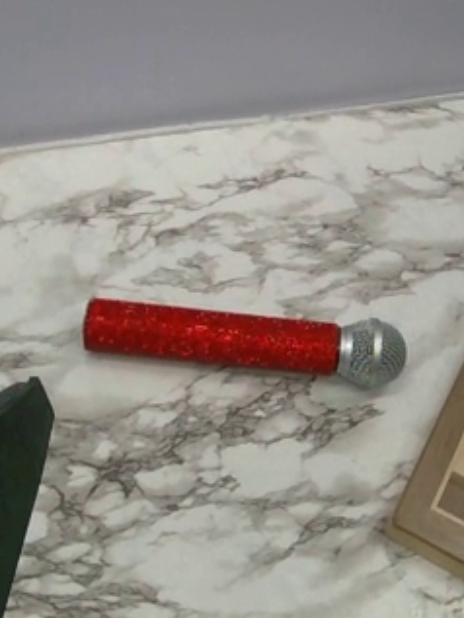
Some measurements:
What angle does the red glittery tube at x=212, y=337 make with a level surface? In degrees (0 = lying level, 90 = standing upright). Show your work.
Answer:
Ends: right x=338, y=350; left x=84, y=323
Axis, left to right (right, down, forward): [0.99, 0.11, -0.03]
Up: [0.07, -0.59, -0.80]
Result: 2 degrees
